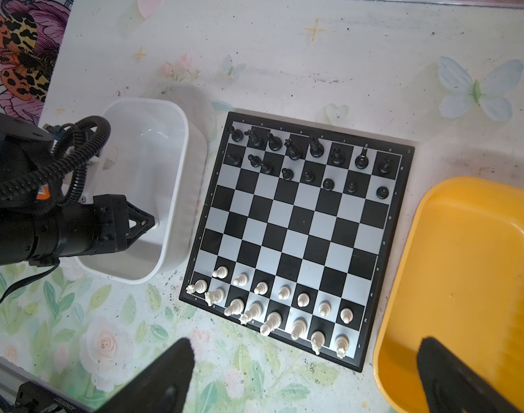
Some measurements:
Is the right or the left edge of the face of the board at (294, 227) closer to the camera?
right
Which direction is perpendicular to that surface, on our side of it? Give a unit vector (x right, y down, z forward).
[-0.37, -0.13, -0.92]
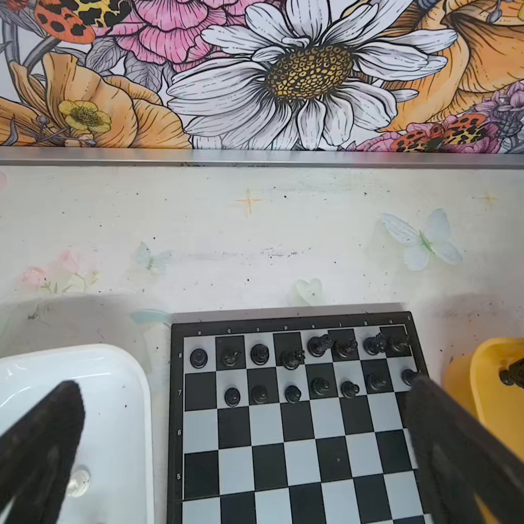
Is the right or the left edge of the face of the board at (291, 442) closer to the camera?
left
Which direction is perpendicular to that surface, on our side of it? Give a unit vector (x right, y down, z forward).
[0.17, -0.35, -0.92]
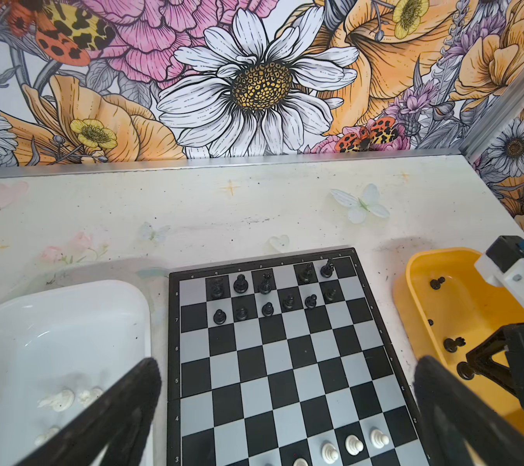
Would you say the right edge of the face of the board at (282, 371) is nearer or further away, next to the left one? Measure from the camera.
further away
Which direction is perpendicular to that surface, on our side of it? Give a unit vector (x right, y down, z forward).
[0.08, -0.55, -0.83]
